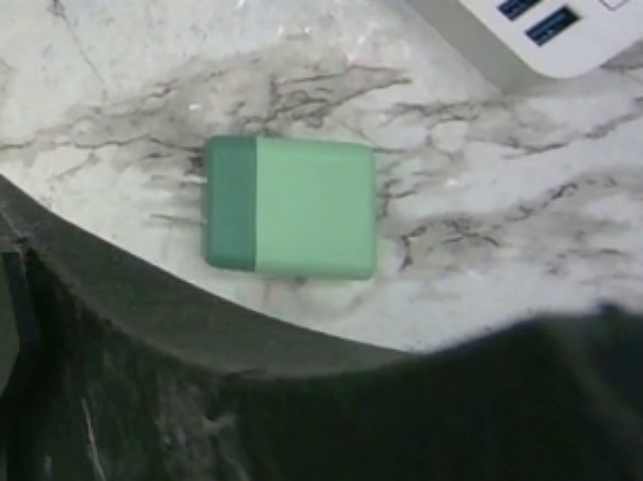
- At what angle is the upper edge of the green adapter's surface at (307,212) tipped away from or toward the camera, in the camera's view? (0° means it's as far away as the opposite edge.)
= 1 deg away
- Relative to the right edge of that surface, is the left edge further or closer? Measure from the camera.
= Closer
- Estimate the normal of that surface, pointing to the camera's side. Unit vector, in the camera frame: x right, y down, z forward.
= [0.21, 0.00, -0.98]
